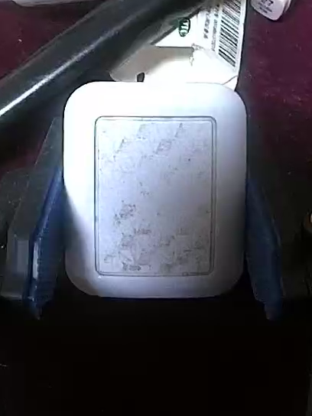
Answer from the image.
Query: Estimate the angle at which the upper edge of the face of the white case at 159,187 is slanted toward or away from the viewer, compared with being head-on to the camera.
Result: toward by 7°
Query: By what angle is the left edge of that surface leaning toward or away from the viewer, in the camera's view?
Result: 0°
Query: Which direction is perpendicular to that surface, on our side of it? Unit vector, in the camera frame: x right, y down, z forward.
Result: x=-0.01, y=0.17, z=-0.99
